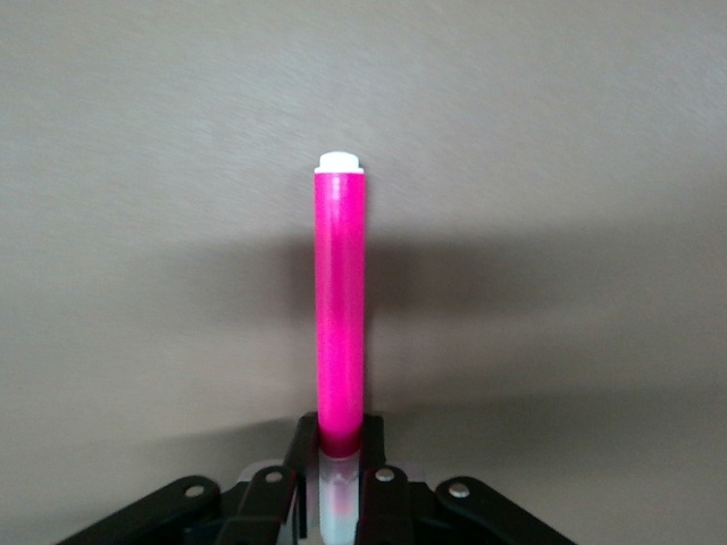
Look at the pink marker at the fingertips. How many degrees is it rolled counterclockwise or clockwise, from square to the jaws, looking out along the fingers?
2 degrees clockwise
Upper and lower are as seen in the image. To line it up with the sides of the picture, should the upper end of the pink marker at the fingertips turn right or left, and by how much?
turn it 1 degree left
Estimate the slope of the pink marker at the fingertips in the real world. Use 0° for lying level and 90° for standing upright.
2 degrees
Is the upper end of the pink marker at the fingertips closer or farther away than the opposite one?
closer
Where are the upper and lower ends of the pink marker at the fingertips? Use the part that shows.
(341,152) and (338,458)
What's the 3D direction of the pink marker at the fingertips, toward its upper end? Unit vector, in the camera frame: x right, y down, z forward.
(0.02, -0.98, -0.21)
